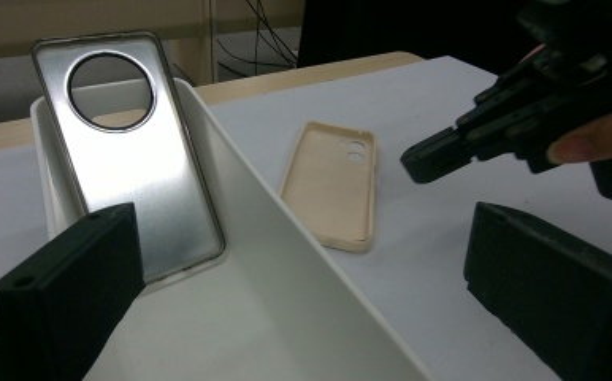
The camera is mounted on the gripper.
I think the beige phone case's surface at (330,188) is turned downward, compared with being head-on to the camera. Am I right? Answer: no
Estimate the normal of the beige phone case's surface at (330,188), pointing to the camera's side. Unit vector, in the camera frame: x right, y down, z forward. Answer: x=0.14, y=-0.75, z=-0.64
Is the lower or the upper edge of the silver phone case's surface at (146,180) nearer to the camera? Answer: lower
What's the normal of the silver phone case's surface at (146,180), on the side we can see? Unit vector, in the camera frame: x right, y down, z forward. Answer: x=0.47, y=-0.14, z=-0.87
